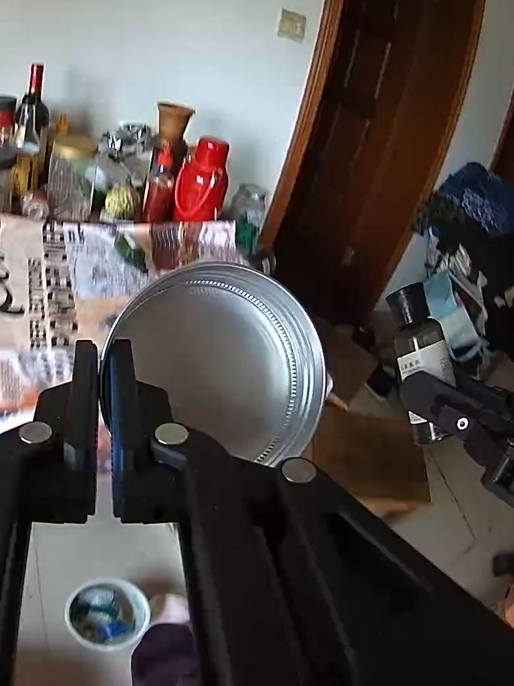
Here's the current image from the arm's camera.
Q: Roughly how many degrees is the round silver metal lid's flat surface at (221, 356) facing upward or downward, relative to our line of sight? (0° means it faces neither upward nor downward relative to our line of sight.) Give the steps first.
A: Normal (right, down, forward): x=0.43, y=-0.05, z=-0.90
Result: 1 degree up
